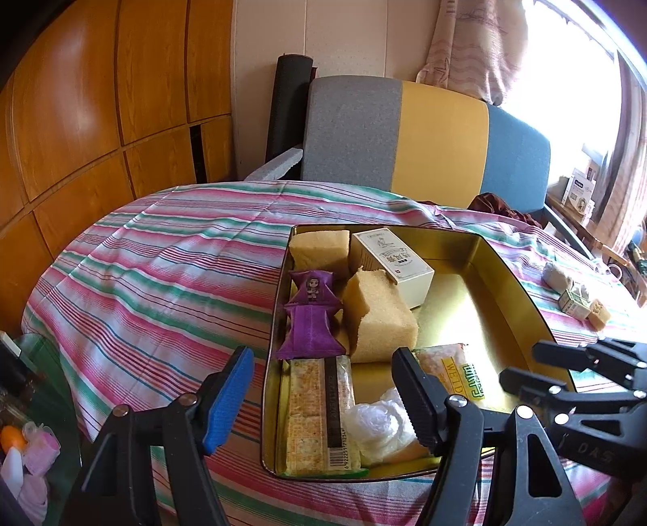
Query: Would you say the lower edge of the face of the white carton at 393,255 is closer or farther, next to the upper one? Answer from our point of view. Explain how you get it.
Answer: Normal (right, down, forward): [0.00, -0.79, -0.61]
Result: closer
